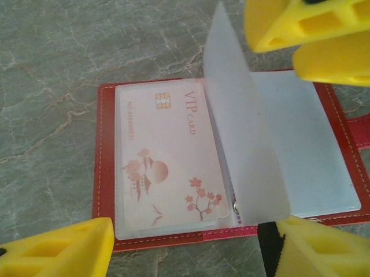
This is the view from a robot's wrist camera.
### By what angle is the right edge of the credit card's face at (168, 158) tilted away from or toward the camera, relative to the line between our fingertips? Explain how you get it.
Normal (right, down, forward): [0.01, -0.40, -0.92]
Line between the fingertips: [1.00, -0.02, -0.01]
Result: 1° away.

